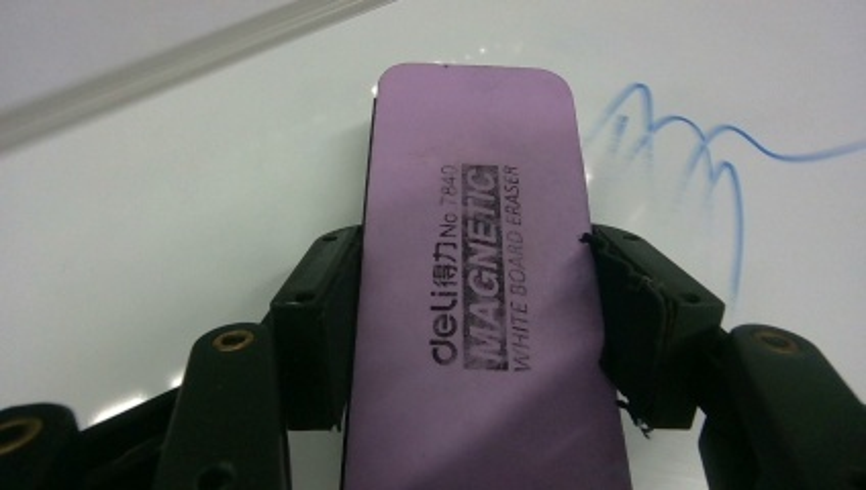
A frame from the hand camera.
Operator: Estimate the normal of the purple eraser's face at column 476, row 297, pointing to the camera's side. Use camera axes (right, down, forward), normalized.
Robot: (0.04, -0.38, -0.92)
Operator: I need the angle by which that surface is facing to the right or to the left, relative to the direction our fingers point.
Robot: 3 degrees right.
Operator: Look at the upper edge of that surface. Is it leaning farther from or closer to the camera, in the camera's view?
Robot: Farther.
